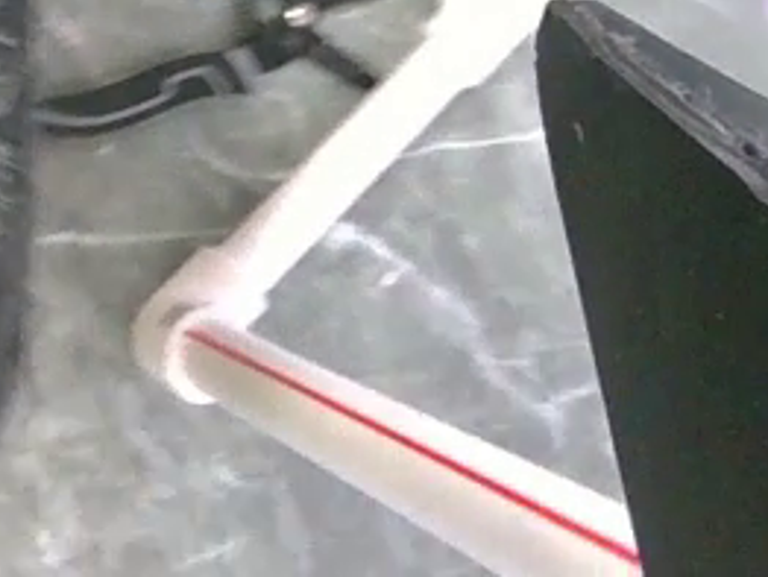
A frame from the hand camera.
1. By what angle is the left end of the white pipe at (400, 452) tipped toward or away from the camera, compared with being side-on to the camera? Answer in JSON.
{"direction": "away", "degrees": 57}
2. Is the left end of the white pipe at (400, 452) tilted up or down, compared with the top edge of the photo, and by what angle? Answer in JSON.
{"direction": "up", "degrees": 25}
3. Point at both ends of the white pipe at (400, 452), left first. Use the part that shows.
(181, 348) and (641, 566)
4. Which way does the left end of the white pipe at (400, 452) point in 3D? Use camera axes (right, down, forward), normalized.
x=-0.53, y=-0.13, z=0.84
